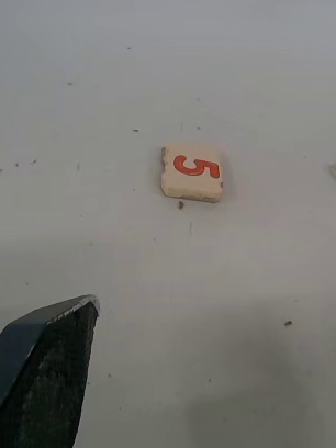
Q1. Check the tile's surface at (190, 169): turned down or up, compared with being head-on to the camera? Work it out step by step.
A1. Normal (right, down, forward): [0.13, -0.70, -0.70]
Result: Up

